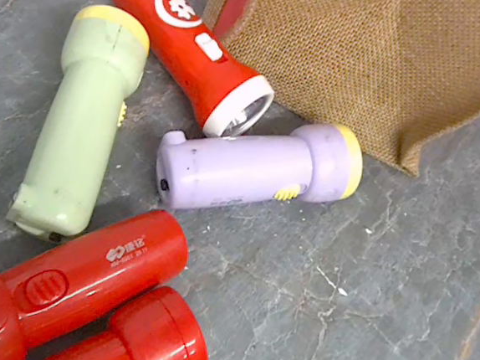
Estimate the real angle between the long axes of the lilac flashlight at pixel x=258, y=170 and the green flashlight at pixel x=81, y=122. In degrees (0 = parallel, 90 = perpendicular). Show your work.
Ends: left x=157, y=177; right x=362, y=163
Axis, right to left (right, down, forward): (-0.91, 0.06, -0.42)
Other ends: upper x=115, y=7; lower x=47, y=239
Other axis, lower to upper: (0.14, -0.89, 0.43)
Result: 69 degrees
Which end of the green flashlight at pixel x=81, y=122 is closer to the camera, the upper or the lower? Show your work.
Ends: lower x=47, y=239; upper x=115, y=7
Axis, upper to lower (right, down, forward): (-0.14, 0.89, -0.43)
Result: Lower
